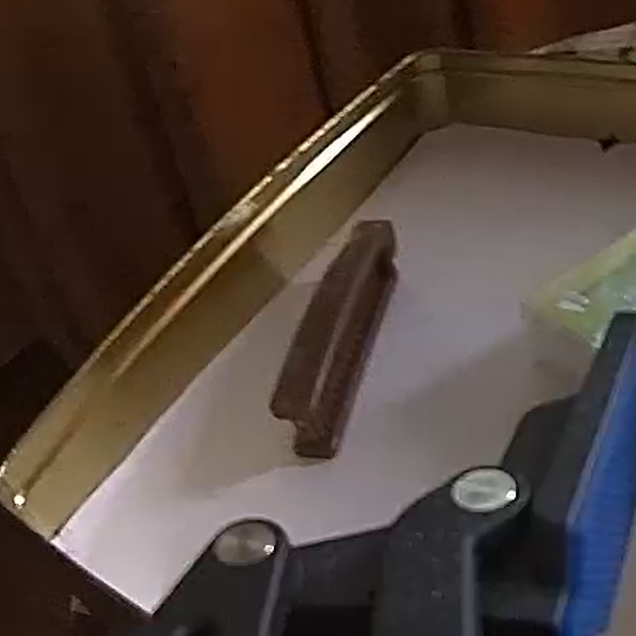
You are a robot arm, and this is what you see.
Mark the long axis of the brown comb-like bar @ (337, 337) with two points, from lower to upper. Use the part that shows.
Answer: (293, 456) and (385, 218)
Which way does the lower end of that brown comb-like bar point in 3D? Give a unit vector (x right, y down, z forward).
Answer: (-0.32, 0.68, -0.66)
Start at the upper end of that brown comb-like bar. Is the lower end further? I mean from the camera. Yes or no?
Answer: no
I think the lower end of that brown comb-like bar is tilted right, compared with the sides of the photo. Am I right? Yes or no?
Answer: no
